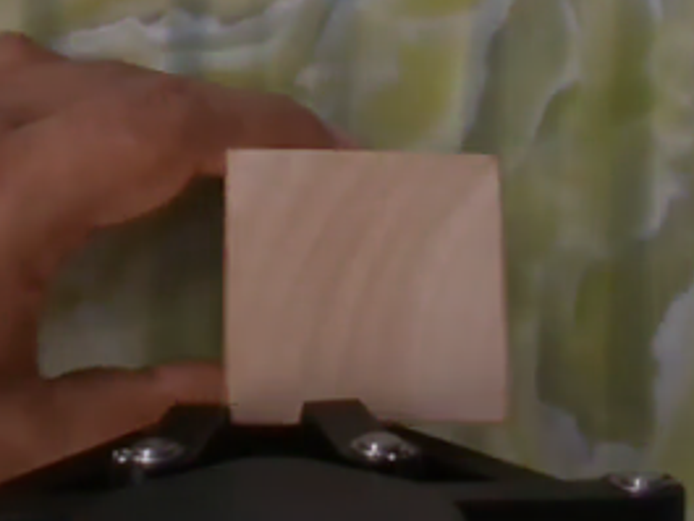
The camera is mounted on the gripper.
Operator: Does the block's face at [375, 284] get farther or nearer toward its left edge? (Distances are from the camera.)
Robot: Nearer.
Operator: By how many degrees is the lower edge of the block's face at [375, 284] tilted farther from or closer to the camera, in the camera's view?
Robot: 2 degrees closer to the camera.
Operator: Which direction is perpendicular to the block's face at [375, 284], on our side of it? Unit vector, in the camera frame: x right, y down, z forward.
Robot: [0.14, -0.06, -0.99]
